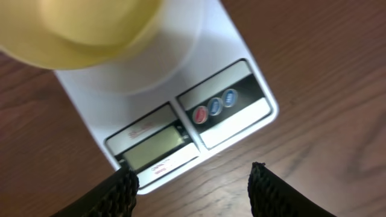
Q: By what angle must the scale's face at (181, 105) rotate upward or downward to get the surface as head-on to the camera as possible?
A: Turn it upward by 5 degrees.
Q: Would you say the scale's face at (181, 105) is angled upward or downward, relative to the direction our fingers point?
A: Upward.
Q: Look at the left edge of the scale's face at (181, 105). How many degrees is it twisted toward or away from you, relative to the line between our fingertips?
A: Toward me by 2 degrees.
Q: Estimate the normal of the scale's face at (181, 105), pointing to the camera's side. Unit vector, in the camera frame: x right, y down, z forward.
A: [0.02, 0.11, -0.99]
